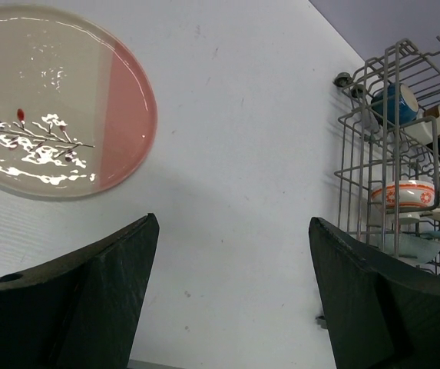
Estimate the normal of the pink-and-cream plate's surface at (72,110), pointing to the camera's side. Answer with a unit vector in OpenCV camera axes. x=0.50, y=-0.15, z=-0.86
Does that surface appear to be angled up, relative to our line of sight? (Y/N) Y
